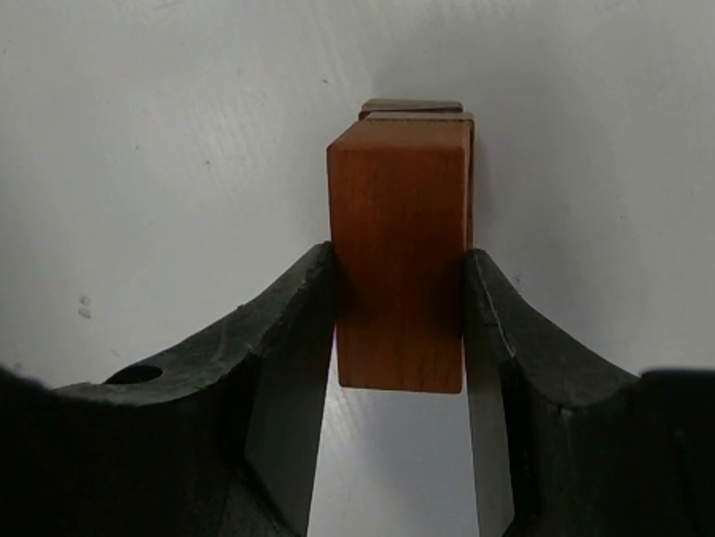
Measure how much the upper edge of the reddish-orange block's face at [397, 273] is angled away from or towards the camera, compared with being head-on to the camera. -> 22 degrees towards
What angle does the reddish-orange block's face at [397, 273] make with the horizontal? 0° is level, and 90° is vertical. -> 2 degrees
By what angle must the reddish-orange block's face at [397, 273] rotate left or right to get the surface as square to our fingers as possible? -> Turn it 7 degrees right
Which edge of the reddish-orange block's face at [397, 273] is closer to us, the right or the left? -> Right
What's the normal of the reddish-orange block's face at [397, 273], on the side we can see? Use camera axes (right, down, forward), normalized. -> [-0.21, 0.36, -0.91]
